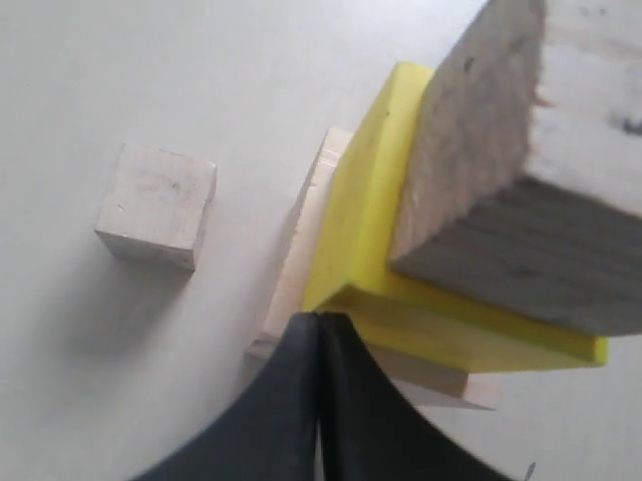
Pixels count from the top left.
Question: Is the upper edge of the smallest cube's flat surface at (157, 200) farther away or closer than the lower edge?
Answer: farther away

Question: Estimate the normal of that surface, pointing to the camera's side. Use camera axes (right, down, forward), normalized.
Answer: [0.20, -0.27, -0.94]

